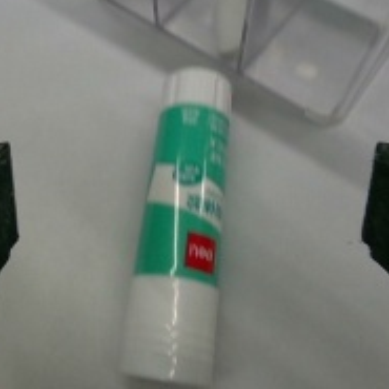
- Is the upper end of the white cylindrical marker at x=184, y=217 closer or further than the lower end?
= Further.
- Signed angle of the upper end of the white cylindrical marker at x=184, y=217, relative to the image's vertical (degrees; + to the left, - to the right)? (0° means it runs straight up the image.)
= -7
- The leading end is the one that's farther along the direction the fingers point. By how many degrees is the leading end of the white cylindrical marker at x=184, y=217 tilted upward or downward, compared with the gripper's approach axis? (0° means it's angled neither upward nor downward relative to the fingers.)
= 44° upward.
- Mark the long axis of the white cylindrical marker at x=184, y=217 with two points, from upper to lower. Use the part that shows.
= x=201, y=69 and x=165, y=380
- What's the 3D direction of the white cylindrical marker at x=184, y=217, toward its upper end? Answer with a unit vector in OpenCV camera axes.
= x=0.10, y=-0.93, z=0.36
